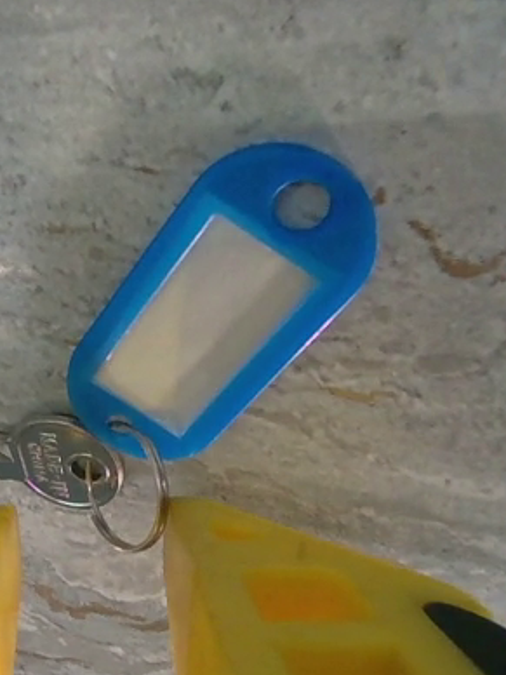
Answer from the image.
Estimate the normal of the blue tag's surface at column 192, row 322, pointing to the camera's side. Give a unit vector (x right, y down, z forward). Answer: [-0.15, 0.49, -0.86]
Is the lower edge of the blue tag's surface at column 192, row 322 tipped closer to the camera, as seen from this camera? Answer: No
